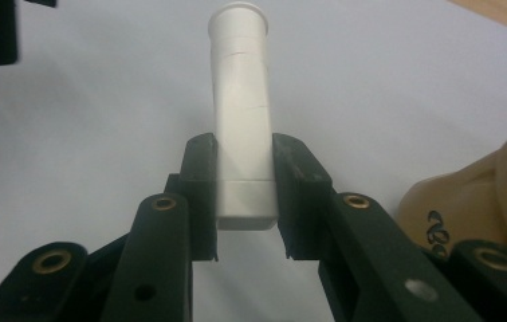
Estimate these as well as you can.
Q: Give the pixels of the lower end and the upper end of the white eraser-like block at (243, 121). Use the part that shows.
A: (250, 229) and (236, 2)
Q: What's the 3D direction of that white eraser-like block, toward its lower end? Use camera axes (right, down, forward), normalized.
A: x=0.07, y=0.91, z=-0.40
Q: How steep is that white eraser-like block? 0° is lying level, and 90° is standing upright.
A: 8°.
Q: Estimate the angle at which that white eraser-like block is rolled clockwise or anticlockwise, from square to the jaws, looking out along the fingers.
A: 2° anticlockwise.
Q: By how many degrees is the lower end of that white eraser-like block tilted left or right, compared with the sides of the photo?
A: 4° right.
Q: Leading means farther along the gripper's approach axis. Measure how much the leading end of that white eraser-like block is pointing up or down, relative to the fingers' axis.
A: 48° up.
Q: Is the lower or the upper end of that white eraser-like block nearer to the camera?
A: Lower.
